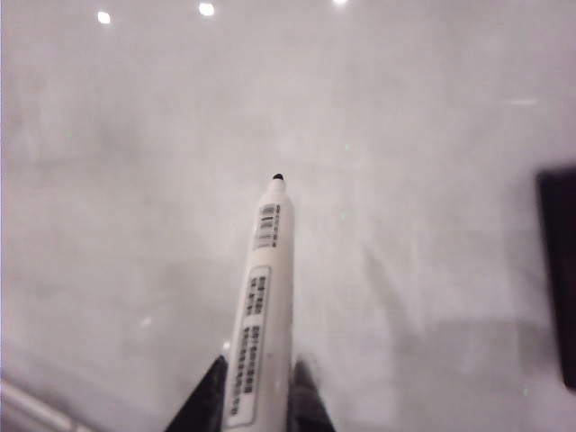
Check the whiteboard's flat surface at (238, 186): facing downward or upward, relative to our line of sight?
Downward
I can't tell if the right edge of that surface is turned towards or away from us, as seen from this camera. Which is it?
Towards us
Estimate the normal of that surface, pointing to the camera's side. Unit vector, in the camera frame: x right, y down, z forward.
x=-0.49, y=0.22, z=-0.84
